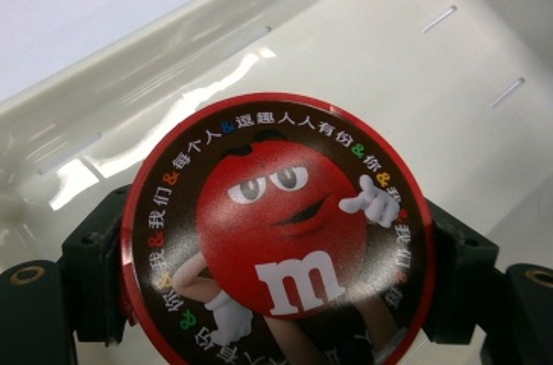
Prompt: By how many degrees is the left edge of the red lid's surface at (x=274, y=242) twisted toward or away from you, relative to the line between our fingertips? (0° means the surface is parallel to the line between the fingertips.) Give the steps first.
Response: Normal (right, down, forward): (0.19, -0.20, -0.96)
Line between the fingertips: (0.99, 0.00, 0.14)
Result: toward by 3°

